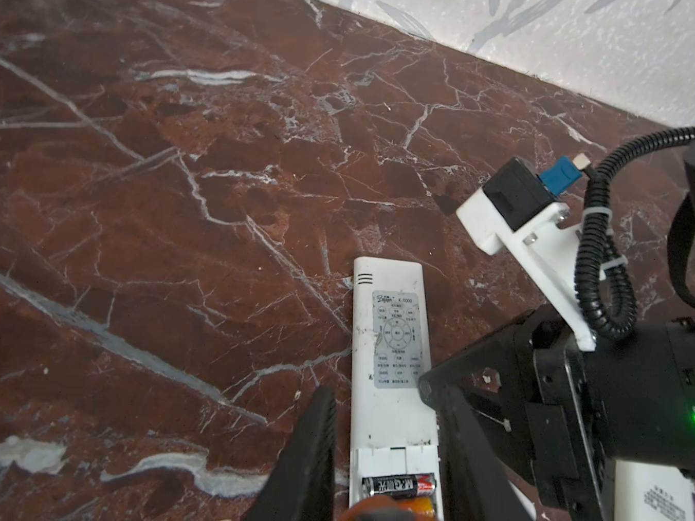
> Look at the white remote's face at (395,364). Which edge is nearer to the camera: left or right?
The left edge.
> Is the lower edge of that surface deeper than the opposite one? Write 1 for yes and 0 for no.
0
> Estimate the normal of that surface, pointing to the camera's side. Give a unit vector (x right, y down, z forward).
x=0.22, y=-0.42, z=-0.88
